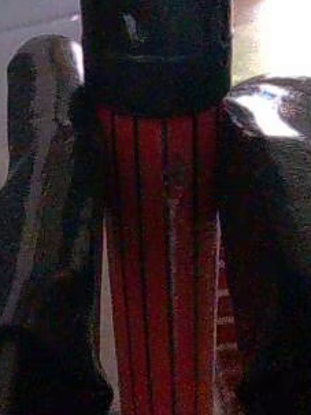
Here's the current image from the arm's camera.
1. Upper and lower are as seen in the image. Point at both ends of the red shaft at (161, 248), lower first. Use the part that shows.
(170, 414) and (154, 105)
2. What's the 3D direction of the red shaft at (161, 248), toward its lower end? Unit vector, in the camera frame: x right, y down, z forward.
[0.04, 0.82, 0.57]
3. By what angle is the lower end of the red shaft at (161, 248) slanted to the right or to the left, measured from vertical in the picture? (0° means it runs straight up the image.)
To the right by 3 deg.
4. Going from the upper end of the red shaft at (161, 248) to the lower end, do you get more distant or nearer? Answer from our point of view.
More distant.
